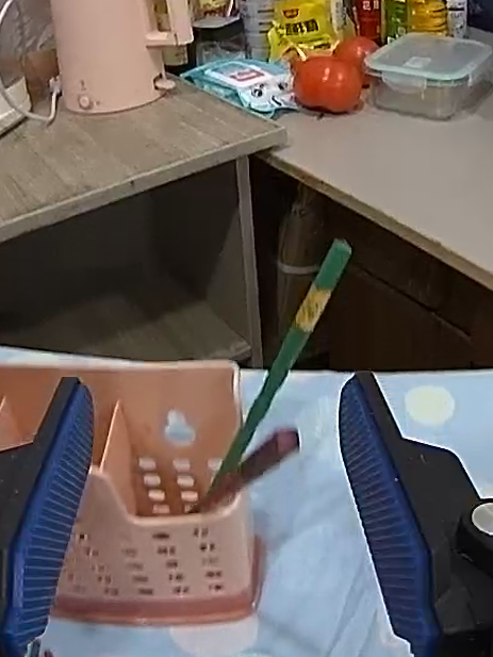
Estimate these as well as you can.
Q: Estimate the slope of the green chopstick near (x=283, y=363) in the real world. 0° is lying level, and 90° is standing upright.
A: 55°.
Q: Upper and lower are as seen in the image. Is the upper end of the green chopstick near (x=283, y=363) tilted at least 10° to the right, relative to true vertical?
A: Yes.
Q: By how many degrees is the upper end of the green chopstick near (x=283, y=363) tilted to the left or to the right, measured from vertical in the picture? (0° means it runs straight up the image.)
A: Right by 28°.
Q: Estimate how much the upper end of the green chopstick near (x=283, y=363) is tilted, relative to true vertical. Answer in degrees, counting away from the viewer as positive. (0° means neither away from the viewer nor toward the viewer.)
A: 17
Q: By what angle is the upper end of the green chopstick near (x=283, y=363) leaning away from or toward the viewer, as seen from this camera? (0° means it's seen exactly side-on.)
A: Toward by 24°.
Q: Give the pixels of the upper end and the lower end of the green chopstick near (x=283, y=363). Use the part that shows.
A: (x=345, y=241) and (x=218, y=482)
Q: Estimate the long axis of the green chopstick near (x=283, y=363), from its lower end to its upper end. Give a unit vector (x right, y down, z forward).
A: (0.41, -0.84, -0.36)
